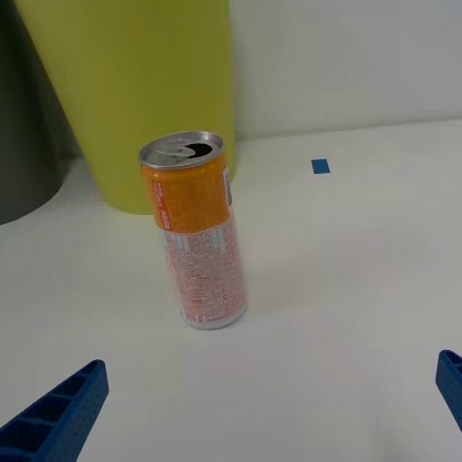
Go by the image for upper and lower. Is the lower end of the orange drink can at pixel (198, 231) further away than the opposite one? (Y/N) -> Y
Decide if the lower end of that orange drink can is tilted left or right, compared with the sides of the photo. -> right
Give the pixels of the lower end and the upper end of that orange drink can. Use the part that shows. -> (220, 327) and (177, 133)
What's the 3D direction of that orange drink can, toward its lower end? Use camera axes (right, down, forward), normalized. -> (0.14, 0.83, 0.54)
